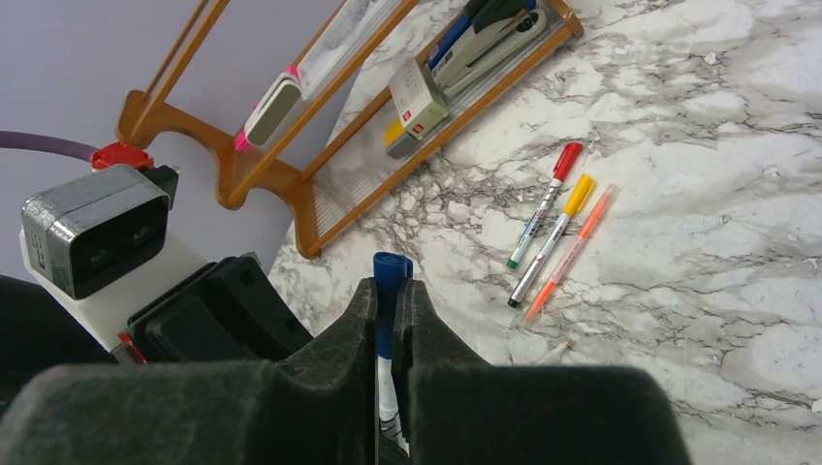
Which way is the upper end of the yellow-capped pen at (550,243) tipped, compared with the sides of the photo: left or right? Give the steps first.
Ends: upper (590,177); lower (511,305)
Result: Right.
